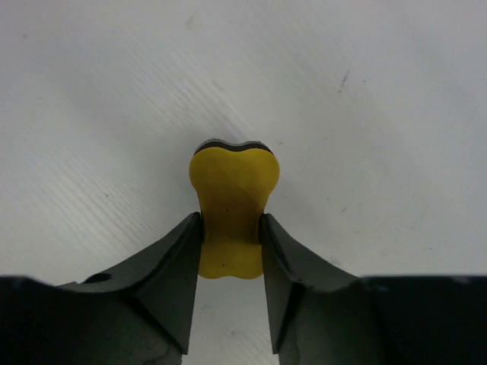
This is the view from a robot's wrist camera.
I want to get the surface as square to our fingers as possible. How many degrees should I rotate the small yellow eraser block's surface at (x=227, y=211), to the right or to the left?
turn it 1 deg left
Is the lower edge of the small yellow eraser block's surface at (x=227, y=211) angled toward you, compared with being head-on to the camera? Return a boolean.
false
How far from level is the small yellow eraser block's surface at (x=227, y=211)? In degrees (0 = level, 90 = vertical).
17 deg
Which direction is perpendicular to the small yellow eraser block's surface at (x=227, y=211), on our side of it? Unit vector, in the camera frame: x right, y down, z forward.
(0.01, 0.38, -0.93)
